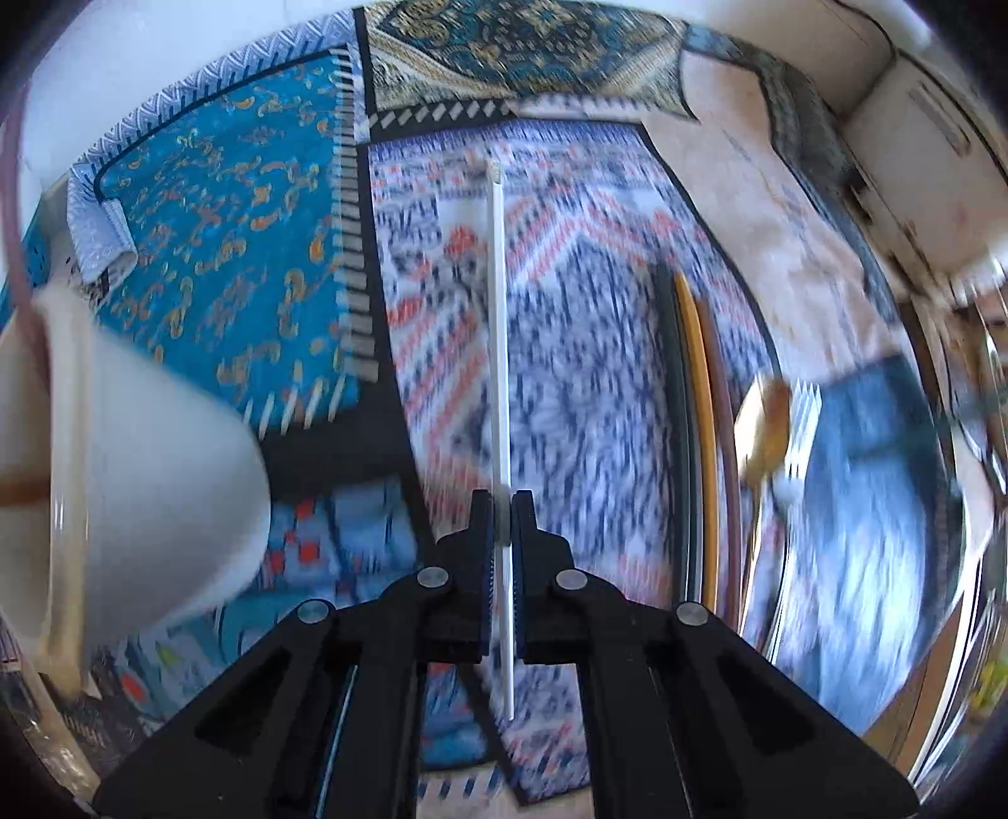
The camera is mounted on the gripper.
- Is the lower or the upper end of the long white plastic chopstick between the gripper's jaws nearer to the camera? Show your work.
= Ends: lower (507,720); upper (495,158)
Axis, upper to lower (right, down, forward): [0.02, 0.98, -0.19]
Result: the lower end
